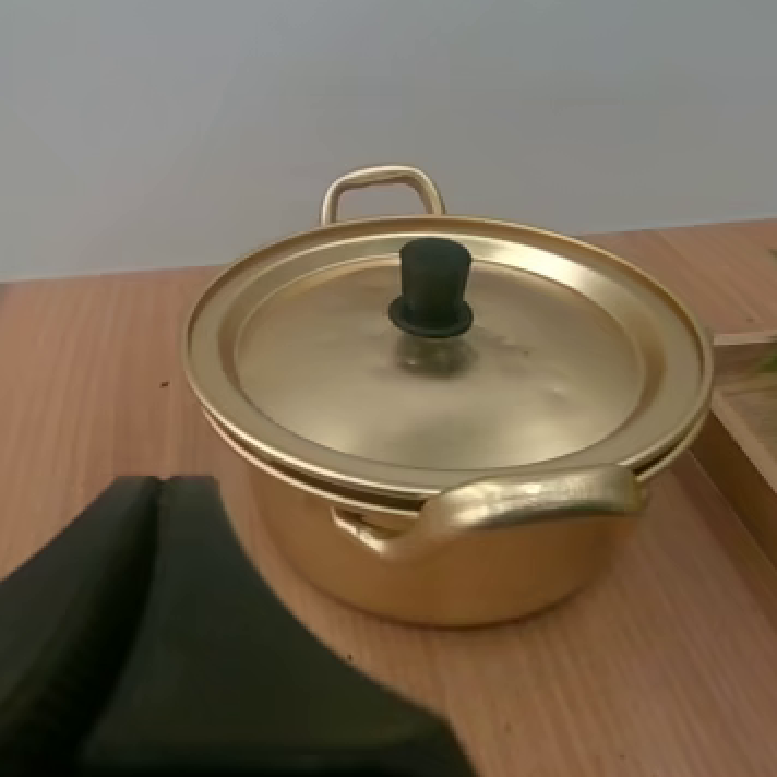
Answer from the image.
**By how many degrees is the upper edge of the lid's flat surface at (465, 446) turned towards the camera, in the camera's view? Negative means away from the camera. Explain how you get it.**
Normal (right, down, forward): x=0.00, y=-0.82, z=-0.57
Result: -52

